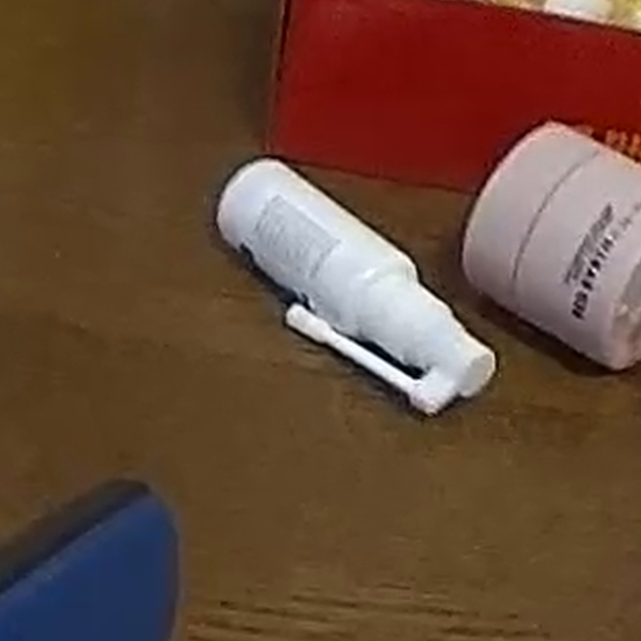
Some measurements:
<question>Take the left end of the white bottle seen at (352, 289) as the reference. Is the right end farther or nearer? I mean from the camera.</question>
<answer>Nearer</answer>
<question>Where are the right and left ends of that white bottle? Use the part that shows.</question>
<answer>(473, 400) and (233, 176)</answer>
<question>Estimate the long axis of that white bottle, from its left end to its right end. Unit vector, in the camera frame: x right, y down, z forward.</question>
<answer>(0.64, 0.61, -0.46)</answer>
